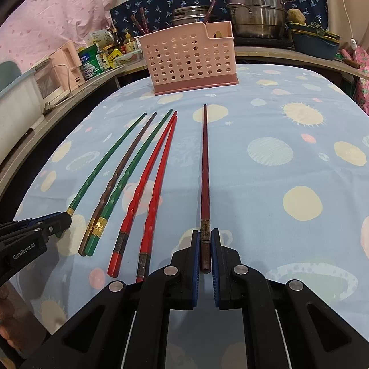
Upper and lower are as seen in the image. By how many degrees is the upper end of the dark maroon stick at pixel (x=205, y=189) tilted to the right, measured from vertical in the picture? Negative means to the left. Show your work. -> Ends: upper (x=204, y=104); lower (x=205, y=273)
Result: 0
